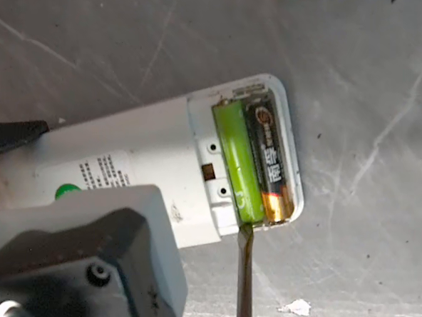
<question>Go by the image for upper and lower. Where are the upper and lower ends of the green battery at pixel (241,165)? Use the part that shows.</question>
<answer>(226,102) and (255,225)</answer>
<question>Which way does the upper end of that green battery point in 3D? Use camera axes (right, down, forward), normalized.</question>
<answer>[-0.26, -0.96, -0.10]</answer>
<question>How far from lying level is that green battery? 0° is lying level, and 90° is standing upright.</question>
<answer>4°</answer>
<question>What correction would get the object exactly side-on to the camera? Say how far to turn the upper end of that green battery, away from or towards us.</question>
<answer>Turn it 7° away from us</answer>
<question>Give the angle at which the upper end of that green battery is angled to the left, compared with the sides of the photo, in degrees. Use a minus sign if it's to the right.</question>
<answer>13</answer>
